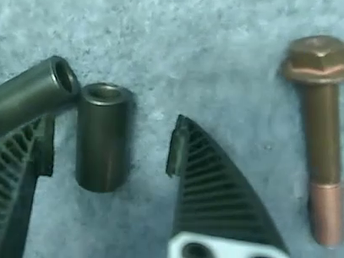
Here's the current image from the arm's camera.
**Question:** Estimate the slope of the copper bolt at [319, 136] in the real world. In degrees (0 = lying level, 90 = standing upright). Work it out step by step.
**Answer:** Ends: lower [325, 245]; upper [311, 36]
Axis, upper to lower (right, down, forward): (0.17, 0.83, 0.53)
Up: (0.00, 0.45, -0.89)
Result: 6°

